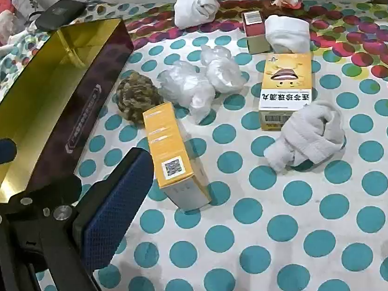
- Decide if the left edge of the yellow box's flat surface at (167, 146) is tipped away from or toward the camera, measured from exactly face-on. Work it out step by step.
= Normal (right, down, forward): (-0.31, -0.55, -0.78)
Result: away
